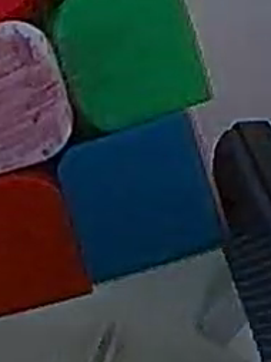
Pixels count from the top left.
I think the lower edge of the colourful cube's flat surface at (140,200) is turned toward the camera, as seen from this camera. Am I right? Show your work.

Normal (right, down, forward): [0.16, 0.19, -0.97]
Result: no

